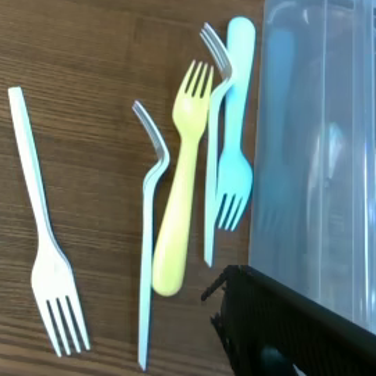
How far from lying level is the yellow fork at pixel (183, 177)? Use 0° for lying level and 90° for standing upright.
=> 1 deg
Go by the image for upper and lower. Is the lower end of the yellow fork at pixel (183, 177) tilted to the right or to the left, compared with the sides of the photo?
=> left
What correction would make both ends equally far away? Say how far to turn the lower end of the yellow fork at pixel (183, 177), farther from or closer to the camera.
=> turn it 14 deg farther from the camera
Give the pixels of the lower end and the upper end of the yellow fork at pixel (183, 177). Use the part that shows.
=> (165, 296) and (199, 61)
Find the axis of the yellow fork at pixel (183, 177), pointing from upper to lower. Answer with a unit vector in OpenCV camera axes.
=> (-0.15, 0.96, -0.21)
